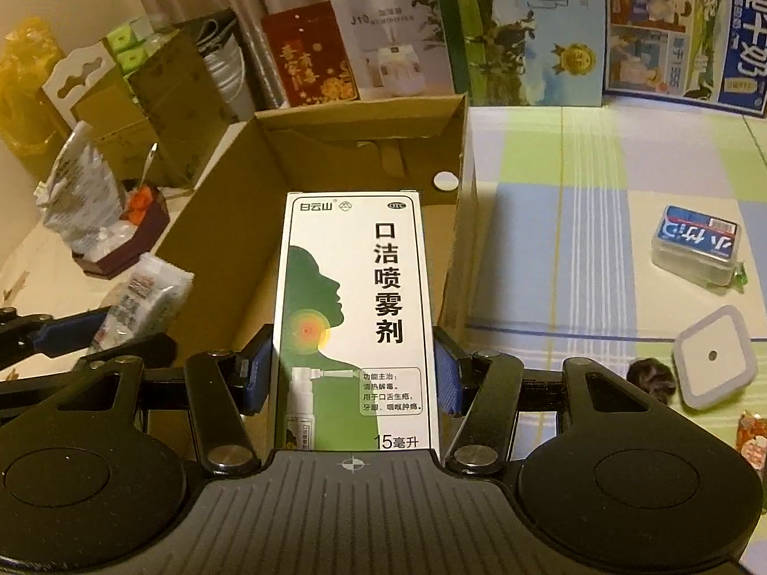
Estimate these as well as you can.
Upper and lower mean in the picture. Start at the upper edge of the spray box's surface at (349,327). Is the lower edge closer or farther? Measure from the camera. Closer
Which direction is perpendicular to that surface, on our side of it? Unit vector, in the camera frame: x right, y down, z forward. [0.04, -0.42, -0.90]
